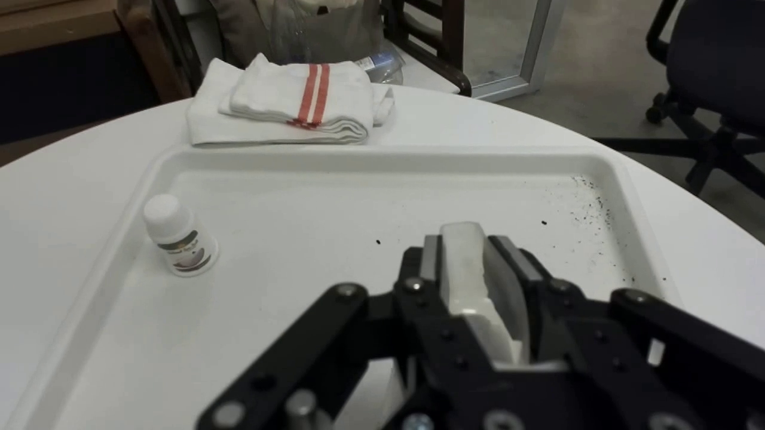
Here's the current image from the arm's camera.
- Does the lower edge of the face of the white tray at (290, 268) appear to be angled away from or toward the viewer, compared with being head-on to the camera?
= Toward the viewer.
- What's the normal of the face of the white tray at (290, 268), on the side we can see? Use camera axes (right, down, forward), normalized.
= [-0.05, -0.66, -0.75]
